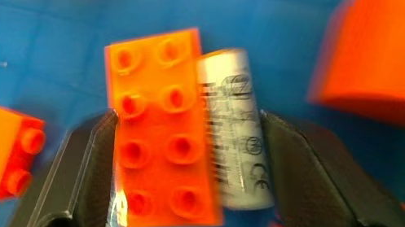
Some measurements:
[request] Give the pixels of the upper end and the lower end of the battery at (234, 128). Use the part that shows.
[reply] (220, 51) and (248, 209)
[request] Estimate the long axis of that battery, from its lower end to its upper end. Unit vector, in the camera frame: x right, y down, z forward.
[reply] x=-0.15, y=-0.98, z=0.12
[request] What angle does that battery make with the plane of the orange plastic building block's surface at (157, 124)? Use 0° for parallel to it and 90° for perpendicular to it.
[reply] 1°
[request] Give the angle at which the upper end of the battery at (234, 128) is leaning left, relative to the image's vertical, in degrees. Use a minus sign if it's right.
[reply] 10
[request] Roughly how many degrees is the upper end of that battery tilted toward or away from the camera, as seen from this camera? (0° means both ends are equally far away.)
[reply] Away from the camera by 4°
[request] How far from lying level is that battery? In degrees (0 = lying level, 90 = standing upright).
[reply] 1°
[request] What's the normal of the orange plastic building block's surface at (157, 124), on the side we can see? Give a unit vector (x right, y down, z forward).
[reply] x=-0.08, y=-0.13, z=-0.99
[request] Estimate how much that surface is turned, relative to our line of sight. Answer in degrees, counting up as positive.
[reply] 6
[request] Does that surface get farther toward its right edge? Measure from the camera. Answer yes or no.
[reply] No
